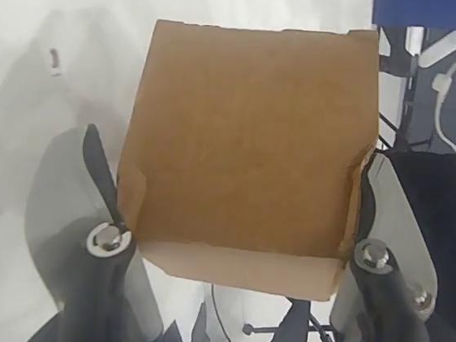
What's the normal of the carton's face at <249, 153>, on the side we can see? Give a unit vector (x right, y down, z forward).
x=-0.03, y=-0.37, z=-0.93
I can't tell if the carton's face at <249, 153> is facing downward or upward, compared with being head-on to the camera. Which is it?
Up
